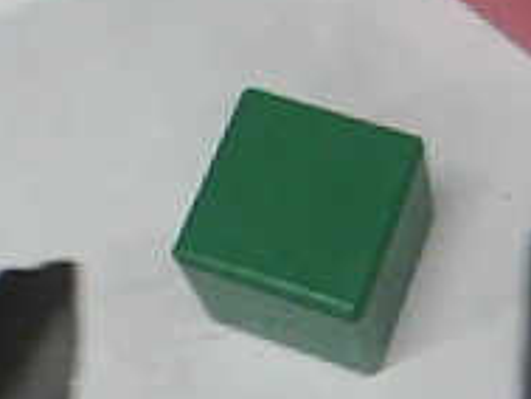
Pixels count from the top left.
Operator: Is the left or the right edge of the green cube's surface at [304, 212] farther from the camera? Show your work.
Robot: Normal (right, down, forward): [-0.17, -0.35, -0.92]
Result: The left edge.
